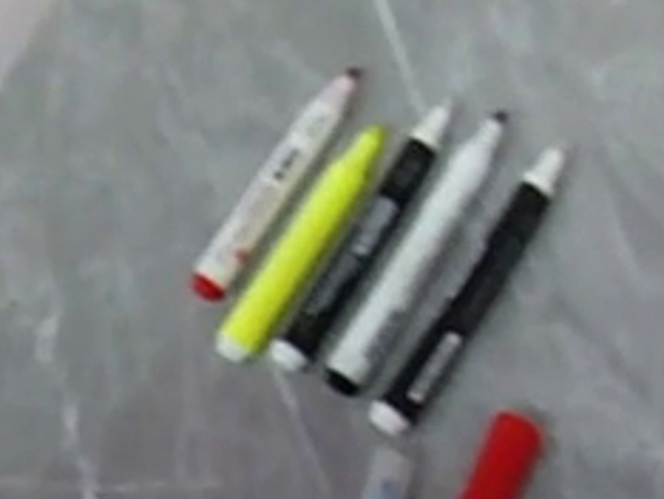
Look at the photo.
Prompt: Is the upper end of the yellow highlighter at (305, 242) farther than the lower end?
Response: Yep.

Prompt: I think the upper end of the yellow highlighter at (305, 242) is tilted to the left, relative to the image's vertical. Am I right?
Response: Nope.

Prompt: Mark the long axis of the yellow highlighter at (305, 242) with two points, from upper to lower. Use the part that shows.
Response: (382, 127) and (226, 358)

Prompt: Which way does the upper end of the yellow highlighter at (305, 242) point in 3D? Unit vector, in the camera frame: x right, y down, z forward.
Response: [0.55, -0.80, 0.25]

